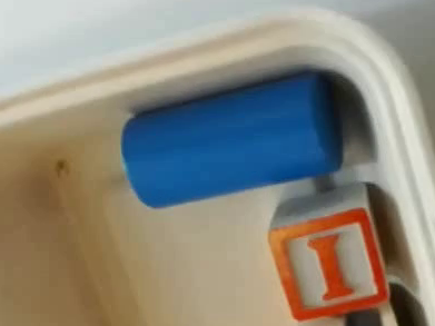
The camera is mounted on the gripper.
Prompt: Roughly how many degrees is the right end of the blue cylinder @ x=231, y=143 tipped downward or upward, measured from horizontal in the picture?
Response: up by 12 deg

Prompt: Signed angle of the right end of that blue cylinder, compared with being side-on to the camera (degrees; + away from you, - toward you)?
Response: -19

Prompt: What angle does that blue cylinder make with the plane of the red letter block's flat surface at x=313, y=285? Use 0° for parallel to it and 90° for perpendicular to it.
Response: 4 deg

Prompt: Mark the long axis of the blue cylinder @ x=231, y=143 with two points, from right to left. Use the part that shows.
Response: x=337, y=119 and x=124, y=166

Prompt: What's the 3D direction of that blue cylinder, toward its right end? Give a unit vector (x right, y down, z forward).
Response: x=0.92, y=-0.20, z=-0.34

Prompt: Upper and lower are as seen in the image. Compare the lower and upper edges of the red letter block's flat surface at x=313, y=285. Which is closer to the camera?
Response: upper

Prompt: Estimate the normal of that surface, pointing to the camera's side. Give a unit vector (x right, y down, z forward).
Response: x=-0.21, y=0.27, z=-0.94

